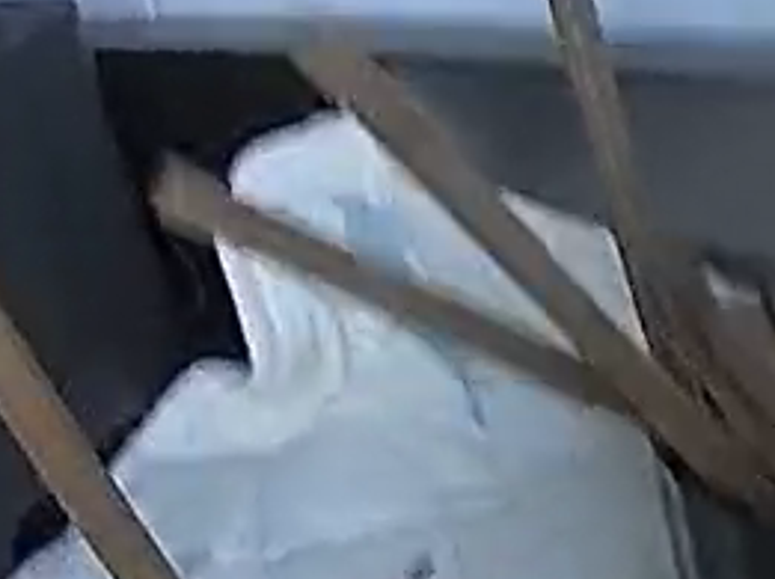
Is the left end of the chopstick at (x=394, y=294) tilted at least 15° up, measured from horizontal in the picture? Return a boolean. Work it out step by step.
Ends: left (x=152, y=186); right (x=638, y=404)
Result: true

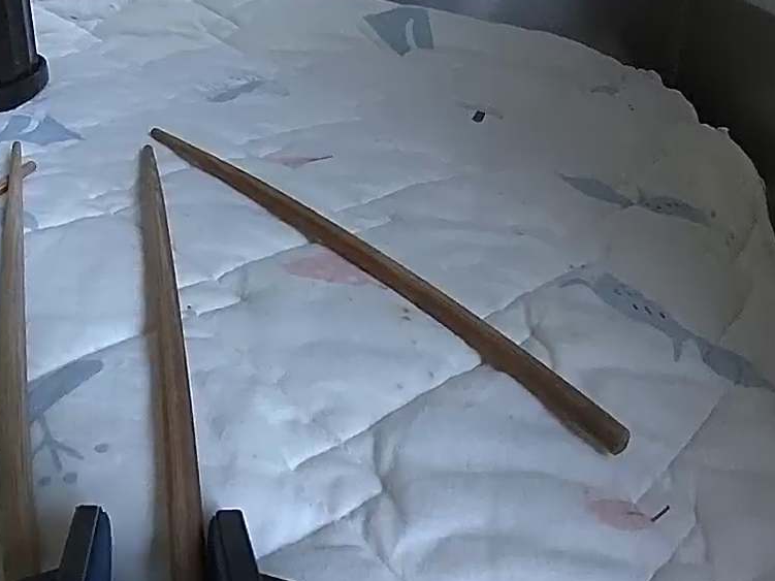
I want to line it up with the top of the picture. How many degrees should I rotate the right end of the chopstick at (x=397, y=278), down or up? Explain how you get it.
Ends: right (x=624, y=448); left (x=151, y=130)
Result: turn it 34° up

